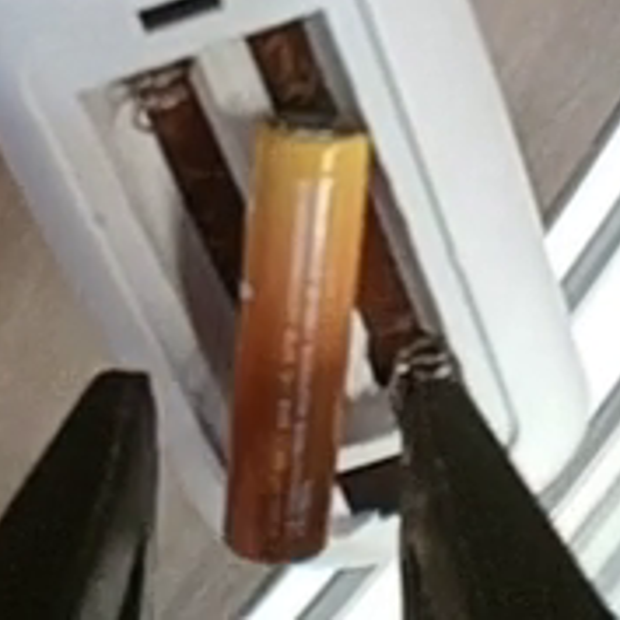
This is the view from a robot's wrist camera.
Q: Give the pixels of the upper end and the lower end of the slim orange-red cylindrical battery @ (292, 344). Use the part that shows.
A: (314, 128) and (268, 560)
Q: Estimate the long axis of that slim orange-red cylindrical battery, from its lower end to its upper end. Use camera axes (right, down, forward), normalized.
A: x=0.09, y=-0.92, z=-0.39
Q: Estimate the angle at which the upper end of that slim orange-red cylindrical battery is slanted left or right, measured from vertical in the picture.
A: Right by 6 degrees.
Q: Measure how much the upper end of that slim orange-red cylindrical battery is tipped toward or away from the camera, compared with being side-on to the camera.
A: Toward by 26 degrees.
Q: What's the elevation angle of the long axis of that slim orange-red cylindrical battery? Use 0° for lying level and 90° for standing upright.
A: 1 degree.
